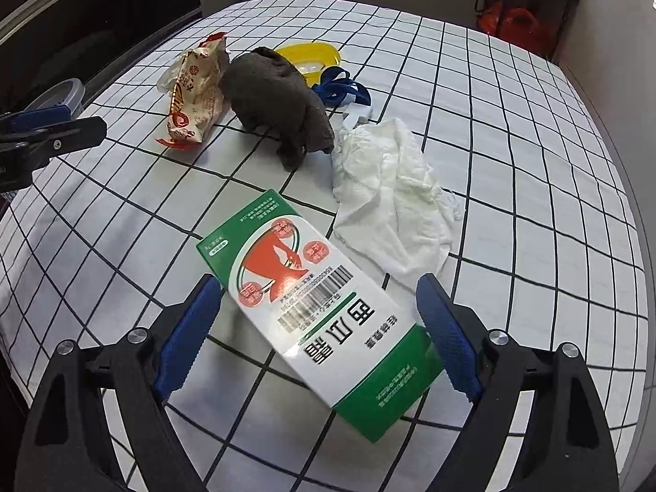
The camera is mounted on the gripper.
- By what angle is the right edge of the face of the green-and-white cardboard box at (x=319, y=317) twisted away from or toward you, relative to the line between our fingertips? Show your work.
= Normal (right, down, forward): [0.02, -0.44, -0.90]
Line between the fingertips: [1.00, 0.00, 0.04]
Result: Toward by 1°
